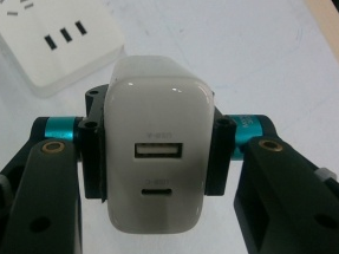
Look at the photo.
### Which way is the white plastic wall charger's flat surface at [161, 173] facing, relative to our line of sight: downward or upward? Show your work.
Normal (right, down, forward): x=0.15, y=0.35, z=-0.93
Result: Down.

